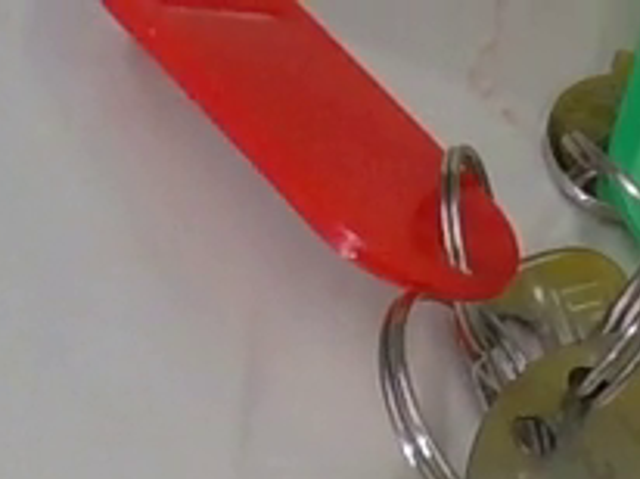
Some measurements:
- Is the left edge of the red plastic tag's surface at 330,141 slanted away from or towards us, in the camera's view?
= Towards
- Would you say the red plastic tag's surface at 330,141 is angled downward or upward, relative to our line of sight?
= Up
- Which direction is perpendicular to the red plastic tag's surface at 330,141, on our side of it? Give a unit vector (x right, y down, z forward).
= x=0.31, y=-0.70, z=-0.65
